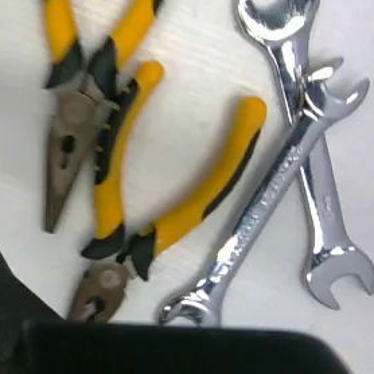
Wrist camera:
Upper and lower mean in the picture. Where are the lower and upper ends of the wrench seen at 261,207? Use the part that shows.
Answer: 181,337 and 348,62
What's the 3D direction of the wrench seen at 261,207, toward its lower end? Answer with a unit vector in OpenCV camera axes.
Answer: [-0.46, 0.88, 0.13]
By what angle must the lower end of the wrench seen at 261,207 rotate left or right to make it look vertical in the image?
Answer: Turn it right by 31 degrees.
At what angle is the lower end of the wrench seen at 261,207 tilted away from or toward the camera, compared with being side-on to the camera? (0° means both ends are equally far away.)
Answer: Away from the camera by 7 degrees.
